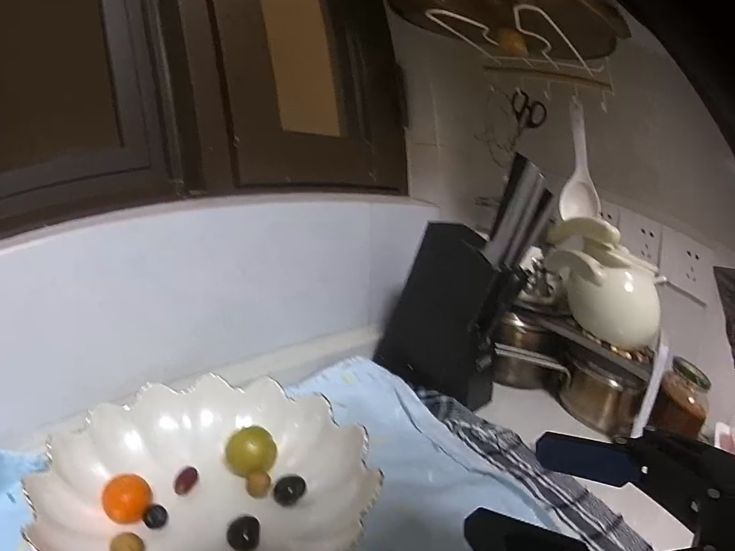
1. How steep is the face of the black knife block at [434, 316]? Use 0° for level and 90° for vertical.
88°
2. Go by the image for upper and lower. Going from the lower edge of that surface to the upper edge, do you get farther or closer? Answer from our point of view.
Closer
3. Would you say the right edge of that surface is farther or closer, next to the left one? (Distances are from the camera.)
Closer
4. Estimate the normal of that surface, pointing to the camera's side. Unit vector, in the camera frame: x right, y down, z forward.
(-0.65, 0.14, -0.75)
